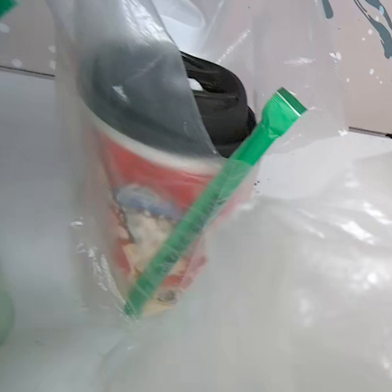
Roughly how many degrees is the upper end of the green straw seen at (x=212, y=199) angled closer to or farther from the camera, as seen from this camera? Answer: Closer to the camera by 46 degrees.
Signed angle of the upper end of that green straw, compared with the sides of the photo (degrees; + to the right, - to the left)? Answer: 38
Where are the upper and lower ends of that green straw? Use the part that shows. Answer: (x=293, y=95) and (x=123, y=314)
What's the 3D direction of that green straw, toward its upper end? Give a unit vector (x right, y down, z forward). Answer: (0.42, -0.60, -0.68)
